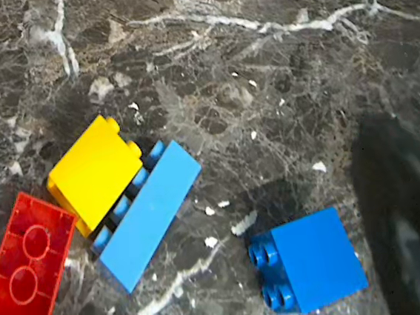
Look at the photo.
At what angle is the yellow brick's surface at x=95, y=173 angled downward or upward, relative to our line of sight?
11 degrees up
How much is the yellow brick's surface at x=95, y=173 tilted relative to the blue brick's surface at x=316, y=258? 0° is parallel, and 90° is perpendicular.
0 degrees
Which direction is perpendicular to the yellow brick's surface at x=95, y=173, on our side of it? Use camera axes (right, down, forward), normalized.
(0.30, -0.22, -0.93)
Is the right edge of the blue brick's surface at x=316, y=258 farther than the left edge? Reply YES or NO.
YES
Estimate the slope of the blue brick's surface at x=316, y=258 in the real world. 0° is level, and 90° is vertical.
0 degrees
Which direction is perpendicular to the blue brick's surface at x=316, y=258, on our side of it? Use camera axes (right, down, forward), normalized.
(0.30, -0.22, -0.93)
